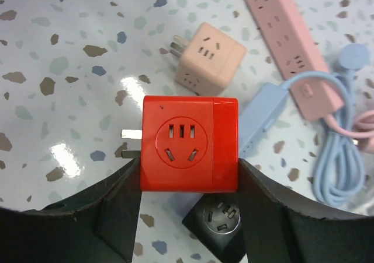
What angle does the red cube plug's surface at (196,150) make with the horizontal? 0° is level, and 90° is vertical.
10°.
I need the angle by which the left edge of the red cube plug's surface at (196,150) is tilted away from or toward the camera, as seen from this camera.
3° toward.
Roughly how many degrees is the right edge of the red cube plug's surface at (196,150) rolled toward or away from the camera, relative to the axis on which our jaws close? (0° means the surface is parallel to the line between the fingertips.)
2° away.
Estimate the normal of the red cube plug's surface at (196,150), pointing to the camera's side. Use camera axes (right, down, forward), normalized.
x=0.00, y=-0.14, z=-0.99
